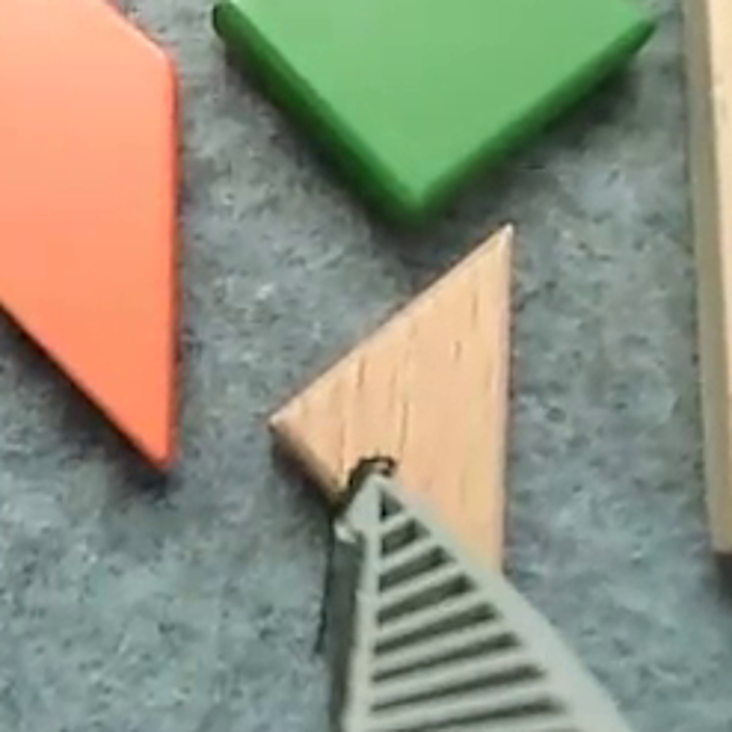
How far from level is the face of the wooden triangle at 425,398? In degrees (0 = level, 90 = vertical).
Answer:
1°
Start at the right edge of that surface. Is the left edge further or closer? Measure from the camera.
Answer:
closer
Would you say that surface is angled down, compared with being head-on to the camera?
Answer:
no
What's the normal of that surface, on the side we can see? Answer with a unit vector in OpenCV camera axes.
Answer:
(0.11, -0.20, -0.97)
